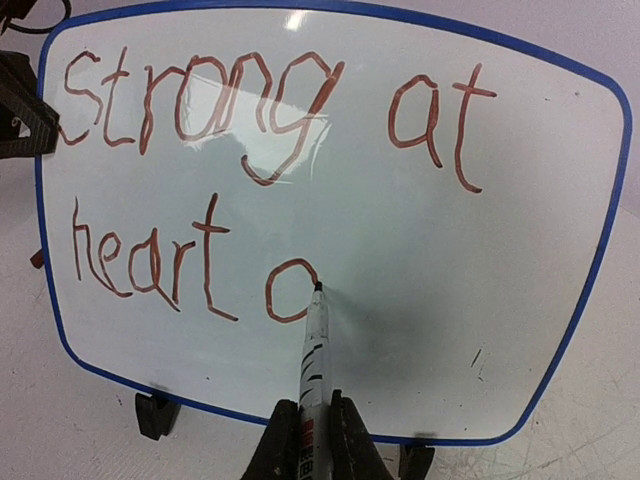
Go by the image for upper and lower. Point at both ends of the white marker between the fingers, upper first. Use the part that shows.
column 318, row 282 and column 313, row 479
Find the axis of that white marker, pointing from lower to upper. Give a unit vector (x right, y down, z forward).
x=0.00, y=-0.38, z=0.93
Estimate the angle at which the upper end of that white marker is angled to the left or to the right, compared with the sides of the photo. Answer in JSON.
{"direction": "right", "degrees": 1}
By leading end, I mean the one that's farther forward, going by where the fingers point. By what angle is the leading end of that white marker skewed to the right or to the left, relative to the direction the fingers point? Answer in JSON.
{"direction": "right", "degrees": 1}
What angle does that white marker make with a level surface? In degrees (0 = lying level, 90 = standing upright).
27 degrees
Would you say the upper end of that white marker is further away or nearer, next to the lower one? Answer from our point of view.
further away
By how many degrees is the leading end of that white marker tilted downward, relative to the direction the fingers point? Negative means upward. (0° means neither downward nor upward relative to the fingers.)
4
